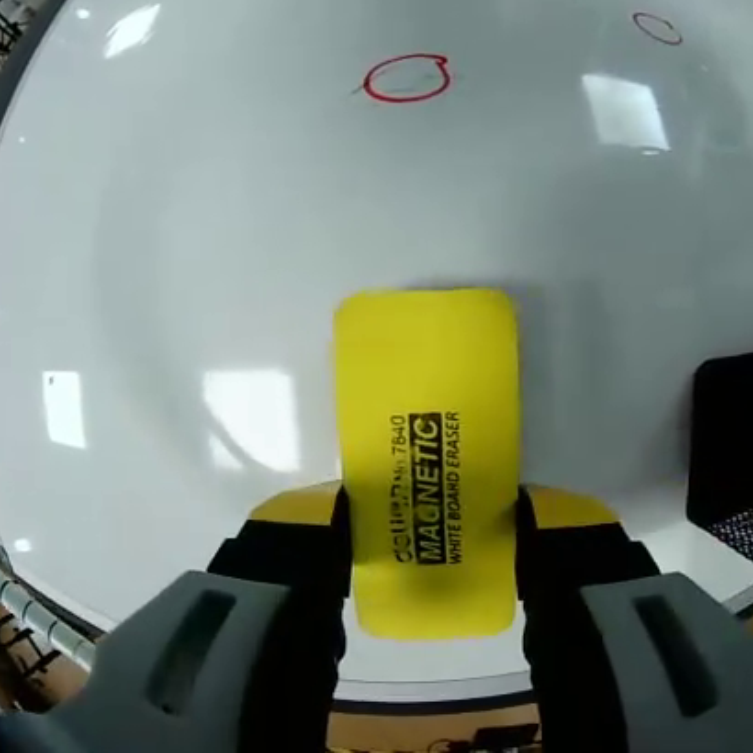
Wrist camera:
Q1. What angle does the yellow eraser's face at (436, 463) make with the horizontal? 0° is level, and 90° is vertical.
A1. 4 degrees

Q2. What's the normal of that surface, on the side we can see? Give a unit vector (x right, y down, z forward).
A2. x=-0.13, y=0.00, z=-0.99

